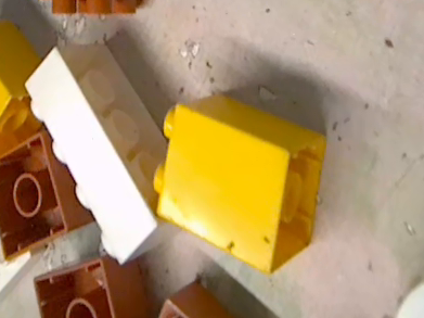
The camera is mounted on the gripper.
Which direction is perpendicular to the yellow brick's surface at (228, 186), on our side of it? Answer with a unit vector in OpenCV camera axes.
[-0.46, 0.17, -0.87]
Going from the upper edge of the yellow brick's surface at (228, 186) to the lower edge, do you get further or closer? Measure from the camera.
further
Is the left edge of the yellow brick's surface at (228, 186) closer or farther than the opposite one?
farther
